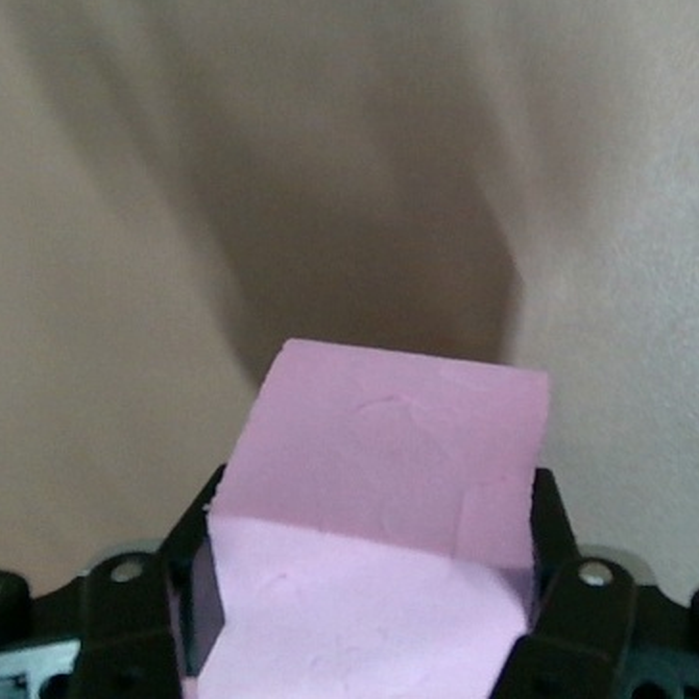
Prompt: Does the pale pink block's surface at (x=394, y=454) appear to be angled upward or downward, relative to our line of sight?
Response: Up.

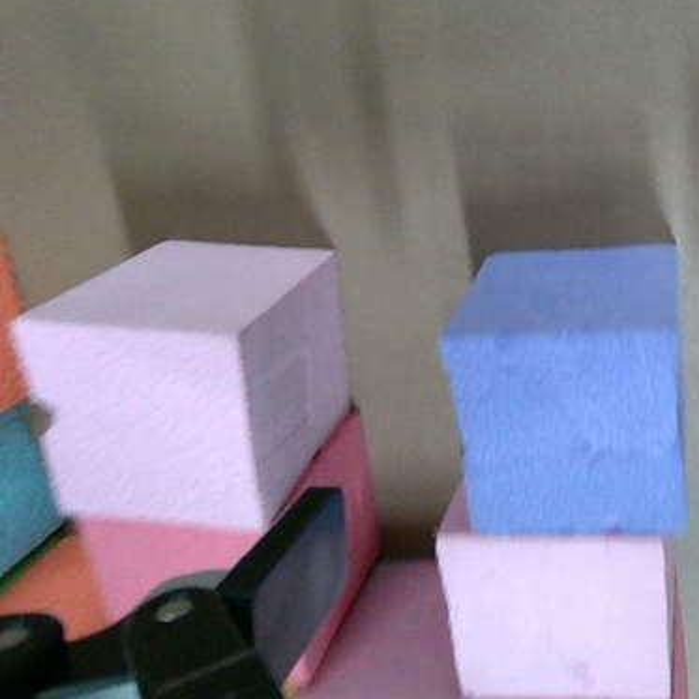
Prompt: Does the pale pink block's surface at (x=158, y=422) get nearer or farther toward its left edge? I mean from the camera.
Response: Farther.

